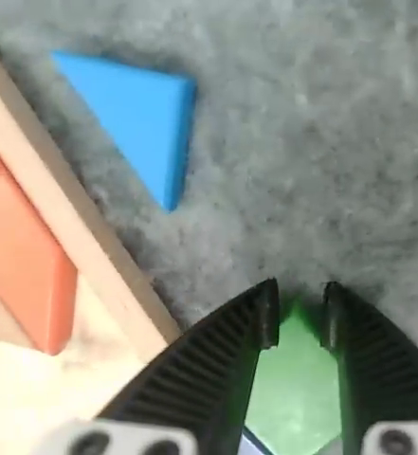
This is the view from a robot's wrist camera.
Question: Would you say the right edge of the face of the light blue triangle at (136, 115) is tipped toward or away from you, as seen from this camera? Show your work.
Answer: Normal (right, down, forward): x=-0.36, y=0.29, z=-0.89
Result: Toward

